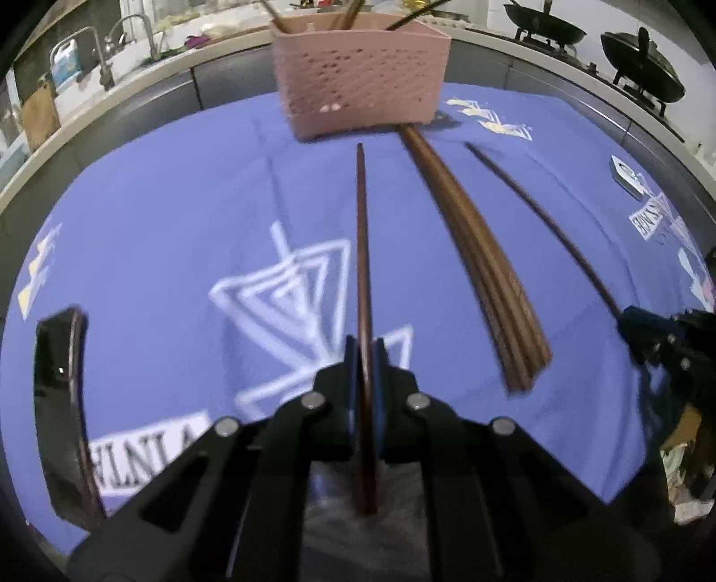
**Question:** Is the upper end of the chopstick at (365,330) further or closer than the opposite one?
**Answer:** further

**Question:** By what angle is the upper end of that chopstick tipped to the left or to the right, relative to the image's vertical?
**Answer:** 1 degree to the left

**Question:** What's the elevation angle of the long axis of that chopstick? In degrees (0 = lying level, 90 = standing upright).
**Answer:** 2 degrees

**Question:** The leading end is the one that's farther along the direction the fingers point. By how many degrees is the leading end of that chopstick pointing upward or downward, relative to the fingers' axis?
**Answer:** 41 degrees upward

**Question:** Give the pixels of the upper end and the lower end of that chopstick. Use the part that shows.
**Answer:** (360,143) and (369,514)

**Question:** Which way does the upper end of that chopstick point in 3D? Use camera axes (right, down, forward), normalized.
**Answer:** [-0.01, -0.85, 0.53]

